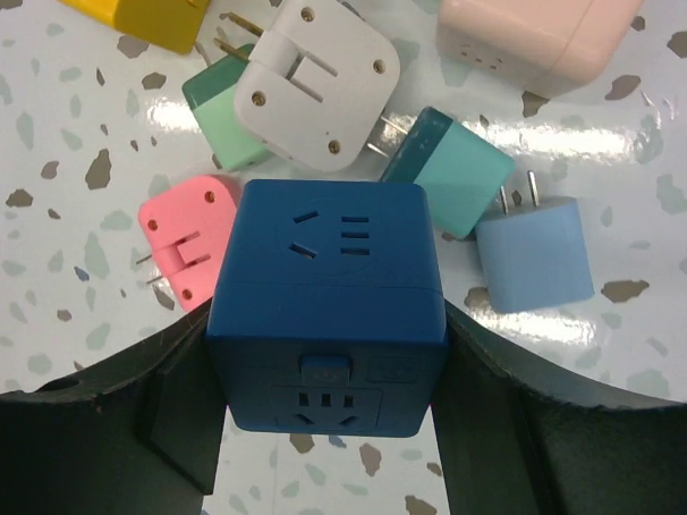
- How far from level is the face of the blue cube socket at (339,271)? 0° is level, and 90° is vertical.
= 54 deg.
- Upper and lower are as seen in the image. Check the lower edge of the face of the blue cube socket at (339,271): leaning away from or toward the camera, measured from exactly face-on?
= Toward.
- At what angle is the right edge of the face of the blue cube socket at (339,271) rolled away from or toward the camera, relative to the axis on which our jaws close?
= 0 deg.
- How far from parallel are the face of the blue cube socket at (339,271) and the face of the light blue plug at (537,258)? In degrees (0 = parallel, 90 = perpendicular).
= 54 deg.
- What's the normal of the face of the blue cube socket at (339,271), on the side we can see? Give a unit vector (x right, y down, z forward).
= (0.02, -0.64, -0.77)
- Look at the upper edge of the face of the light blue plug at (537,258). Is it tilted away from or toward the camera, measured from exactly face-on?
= Toward.
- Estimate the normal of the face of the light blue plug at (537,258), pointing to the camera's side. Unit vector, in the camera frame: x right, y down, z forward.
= (-0.19, 0.22, -0.96)
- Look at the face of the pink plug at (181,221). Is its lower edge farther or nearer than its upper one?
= Farther.
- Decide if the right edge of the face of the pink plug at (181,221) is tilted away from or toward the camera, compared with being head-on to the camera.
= Toward.
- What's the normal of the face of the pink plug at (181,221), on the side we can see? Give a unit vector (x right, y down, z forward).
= (-0.18, 0.23, -0.96)
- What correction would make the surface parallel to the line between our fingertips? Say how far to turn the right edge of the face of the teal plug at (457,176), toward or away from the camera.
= Turn it 10 deg away from the camera.
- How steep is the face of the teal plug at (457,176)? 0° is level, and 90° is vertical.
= 2 deg.
